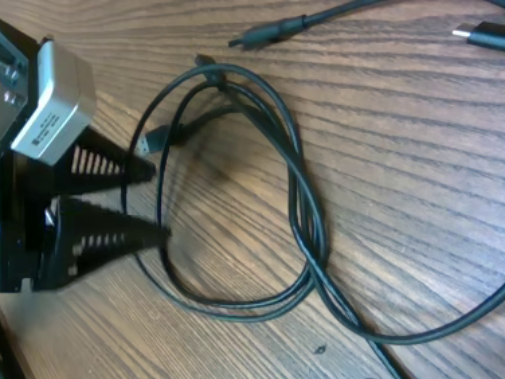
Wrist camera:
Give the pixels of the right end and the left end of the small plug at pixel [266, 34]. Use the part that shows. [306, 22] and [229, 46]
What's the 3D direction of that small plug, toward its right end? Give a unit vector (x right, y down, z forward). x=0.78, y=0.02, z=-0.62
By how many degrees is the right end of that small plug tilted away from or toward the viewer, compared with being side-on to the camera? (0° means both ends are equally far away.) 35 degrees toward
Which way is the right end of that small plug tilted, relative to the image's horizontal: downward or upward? up
